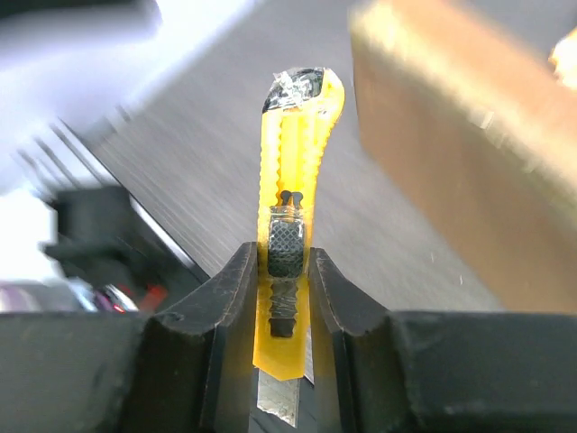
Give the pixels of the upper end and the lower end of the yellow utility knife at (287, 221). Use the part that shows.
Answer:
(299, 65) and (275, 379)
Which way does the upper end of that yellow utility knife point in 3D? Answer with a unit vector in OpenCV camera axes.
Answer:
[0.07, -1.00, 0.00]
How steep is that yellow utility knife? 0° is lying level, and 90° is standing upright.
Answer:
22 deg
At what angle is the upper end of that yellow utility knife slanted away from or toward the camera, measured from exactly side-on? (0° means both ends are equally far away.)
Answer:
1 deg toward
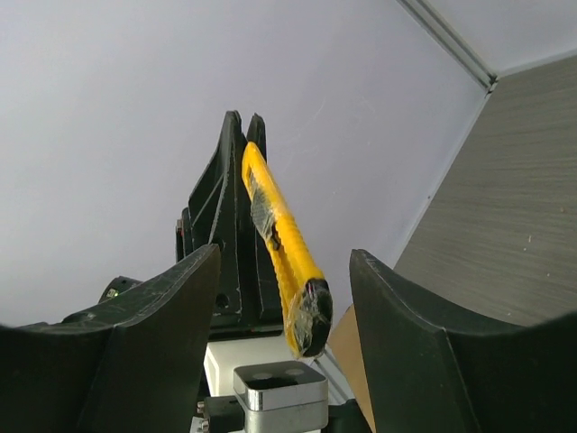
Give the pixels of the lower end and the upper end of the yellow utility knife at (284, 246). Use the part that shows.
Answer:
(325, 353) and (244, 143)
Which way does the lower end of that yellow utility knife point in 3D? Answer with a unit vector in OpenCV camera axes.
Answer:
[0.30, 0.71, -0.63]
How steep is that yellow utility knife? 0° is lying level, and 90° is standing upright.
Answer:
24 deg
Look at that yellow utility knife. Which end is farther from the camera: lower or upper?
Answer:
upper
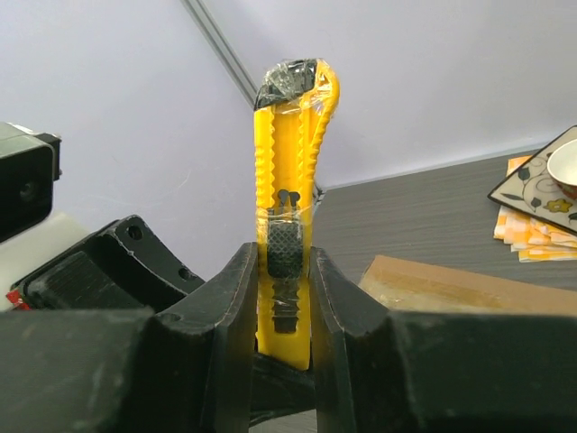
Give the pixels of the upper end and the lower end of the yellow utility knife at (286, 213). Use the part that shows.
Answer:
(290, 58) and (283, 368)
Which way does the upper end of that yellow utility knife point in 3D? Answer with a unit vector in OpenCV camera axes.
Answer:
[0.02, -0.99, -0.12]
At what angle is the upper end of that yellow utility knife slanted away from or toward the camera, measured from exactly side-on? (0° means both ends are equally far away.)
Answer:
8 deg toward
